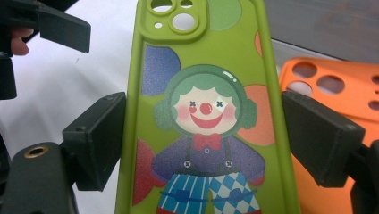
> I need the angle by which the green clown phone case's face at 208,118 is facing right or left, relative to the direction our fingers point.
left by 3°
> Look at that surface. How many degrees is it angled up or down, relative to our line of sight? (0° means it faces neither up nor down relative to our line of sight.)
up by 15°
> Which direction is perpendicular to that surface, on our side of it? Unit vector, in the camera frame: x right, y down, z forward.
x=-0.04, y=-0.32, z=-0.95
